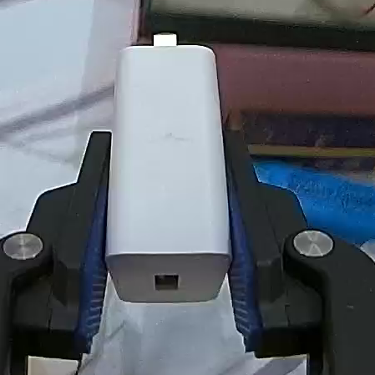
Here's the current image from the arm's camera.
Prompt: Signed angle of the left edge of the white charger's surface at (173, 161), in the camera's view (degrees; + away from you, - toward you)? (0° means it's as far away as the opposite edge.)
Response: -1

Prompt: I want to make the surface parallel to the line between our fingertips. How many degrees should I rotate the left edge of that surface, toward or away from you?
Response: Turn it 2° toward me.

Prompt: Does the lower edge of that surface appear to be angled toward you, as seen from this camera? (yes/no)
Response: Yes.

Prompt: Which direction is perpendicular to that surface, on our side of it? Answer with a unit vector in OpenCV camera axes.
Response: x=0.03, y=-0.44, z=-0.90

